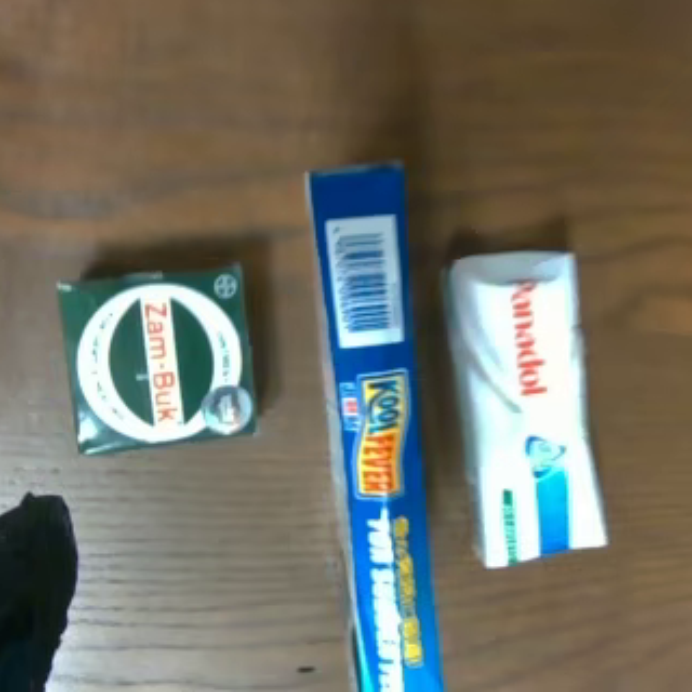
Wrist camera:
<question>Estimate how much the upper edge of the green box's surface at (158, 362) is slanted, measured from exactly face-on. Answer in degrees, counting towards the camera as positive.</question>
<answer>5</answer>
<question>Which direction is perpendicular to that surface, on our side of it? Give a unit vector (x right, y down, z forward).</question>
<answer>[0.13, 0.06, -0.99]</answer>
